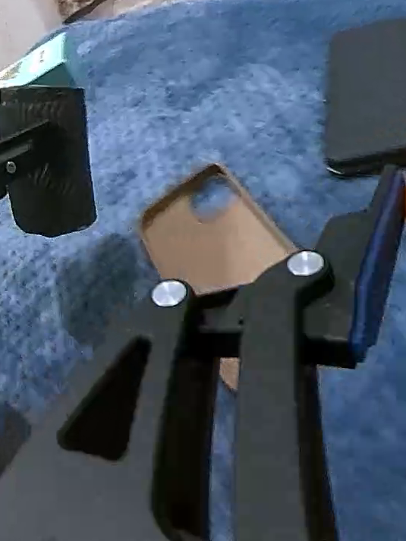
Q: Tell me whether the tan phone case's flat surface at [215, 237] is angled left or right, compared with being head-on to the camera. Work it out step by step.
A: Normal (right, down, forward): x=-0.46, y=-0.50, z=-0.73
Result: Left.
